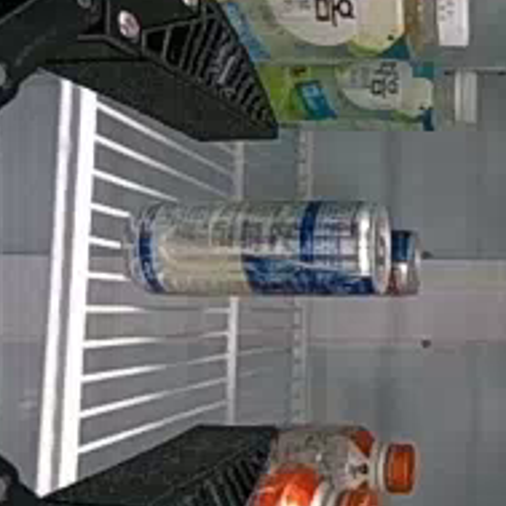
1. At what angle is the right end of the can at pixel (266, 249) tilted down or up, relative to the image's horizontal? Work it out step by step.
Ends: right (388, 243); left (126, 255)
Result: Up by 2°
